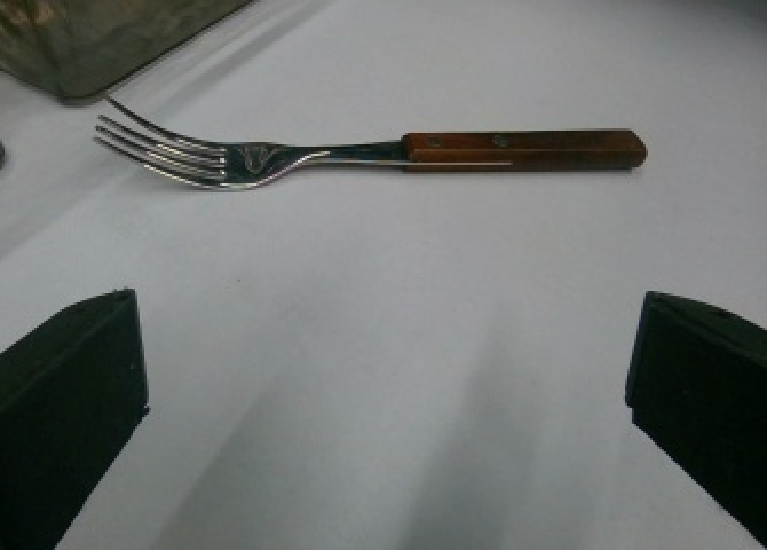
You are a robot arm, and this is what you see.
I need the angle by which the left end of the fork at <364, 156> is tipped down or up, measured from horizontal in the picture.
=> down by 2°
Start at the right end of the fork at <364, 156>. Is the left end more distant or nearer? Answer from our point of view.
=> nearer
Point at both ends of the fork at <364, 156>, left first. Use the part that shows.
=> <98, 166> and <646, 147>
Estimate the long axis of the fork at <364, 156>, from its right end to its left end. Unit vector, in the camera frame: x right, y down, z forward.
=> (-0.97, 0.07, -0.22)
